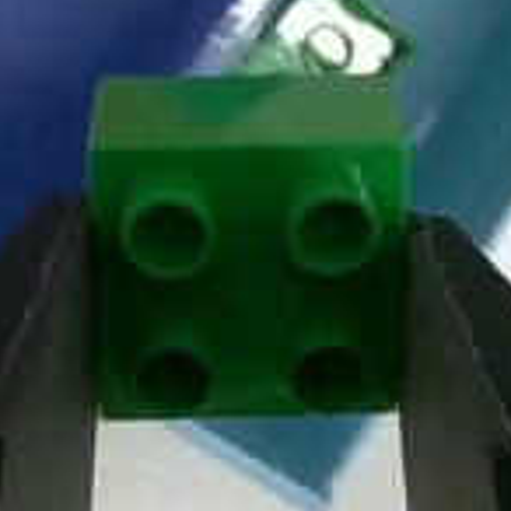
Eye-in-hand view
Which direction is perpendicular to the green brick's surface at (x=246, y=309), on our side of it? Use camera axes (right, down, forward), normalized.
[0.02, 0.41, -0.91]
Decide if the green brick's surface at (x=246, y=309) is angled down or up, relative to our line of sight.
Down.
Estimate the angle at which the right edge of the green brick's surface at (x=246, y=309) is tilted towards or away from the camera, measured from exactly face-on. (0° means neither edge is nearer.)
1° away.
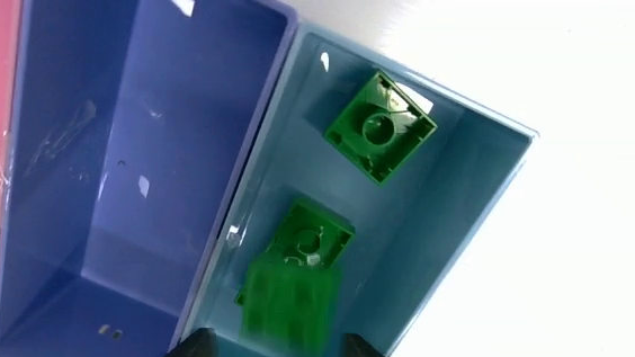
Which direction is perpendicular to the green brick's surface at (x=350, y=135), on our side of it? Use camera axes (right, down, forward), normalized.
[-0.26, 0.27, -0.93]
